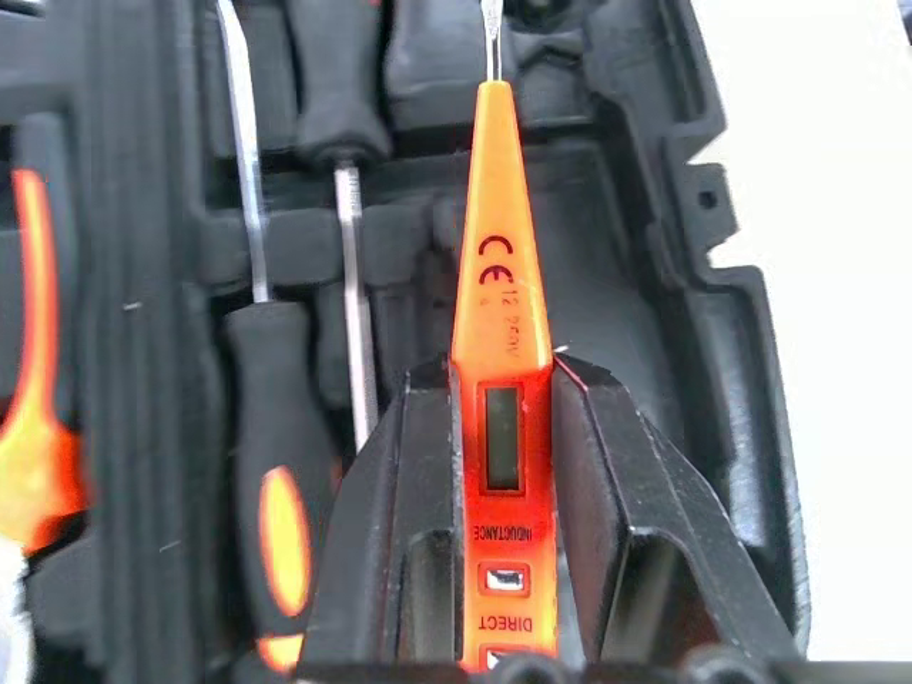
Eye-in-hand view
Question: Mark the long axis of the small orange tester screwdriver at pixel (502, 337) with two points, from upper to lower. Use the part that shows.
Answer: (493, 0) and (511, 671)

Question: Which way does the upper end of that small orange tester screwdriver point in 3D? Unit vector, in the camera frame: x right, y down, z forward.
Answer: x=-0.02, y=-0.99, z=0.11

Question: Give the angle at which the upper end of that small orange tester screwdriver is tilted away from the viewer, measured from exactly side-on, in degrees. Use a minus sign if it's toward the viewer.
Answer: 9

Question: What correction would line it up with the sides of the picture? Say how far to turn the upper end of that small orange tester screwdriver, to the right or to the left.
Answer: turn it to the right by 2 degrees

